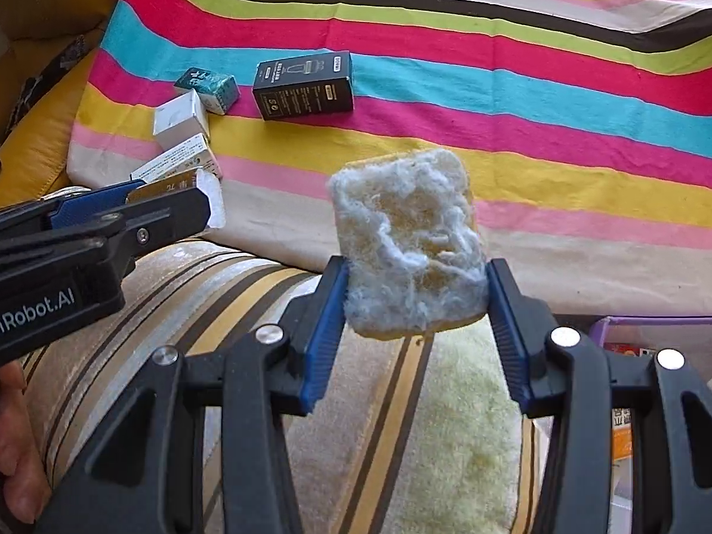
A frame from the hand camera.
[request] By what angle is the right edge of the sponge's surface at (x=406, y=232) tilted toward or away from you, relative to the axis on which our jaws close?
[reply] 0 degrees
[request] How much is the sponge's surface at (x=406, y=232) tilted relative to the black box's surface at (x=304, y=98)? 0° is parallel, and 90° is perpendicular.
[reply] 78 degrees
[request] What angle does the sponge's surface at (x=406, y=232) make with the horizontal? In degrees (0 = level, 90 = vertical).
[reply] 11 degrees
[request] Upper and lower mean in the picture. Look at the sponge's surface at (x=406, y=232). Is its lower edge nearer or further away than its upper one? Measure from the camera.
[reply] nearer
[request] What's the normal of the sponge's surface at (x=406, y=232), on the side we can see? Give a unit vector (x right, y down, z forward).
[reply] x=-0.15, y=-0.19, z=-0.97
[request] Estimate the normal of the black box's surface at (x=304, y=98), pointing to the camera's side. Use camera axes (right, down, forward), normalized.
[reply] x=0.04, y=0.92, z=-0.40
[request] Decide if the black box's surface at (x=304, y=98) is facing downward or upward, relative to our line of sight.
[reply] downward
